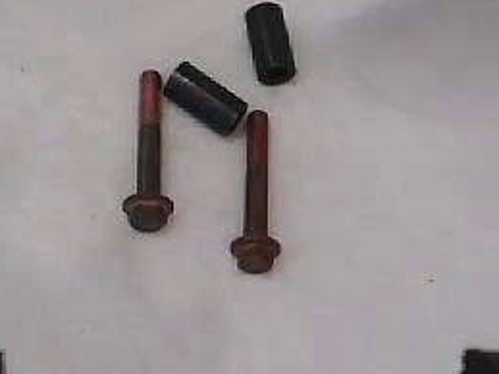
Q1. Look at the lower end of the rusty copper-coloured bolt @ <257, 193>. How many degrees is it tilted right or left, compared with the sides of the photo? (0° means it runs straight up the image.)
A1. 1 deg left

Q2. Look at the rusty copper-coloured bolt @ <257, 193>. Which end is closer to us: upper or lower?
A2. The lower end

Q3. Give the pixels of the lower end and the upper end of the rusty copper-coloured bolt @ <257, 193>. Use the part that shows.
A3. <255, 274> and <259, 112>

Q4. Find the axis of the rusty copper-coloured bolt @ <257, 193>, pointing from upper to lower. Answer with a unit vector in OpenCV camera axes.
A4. x=-0.03, y=0.86, z=-0.50

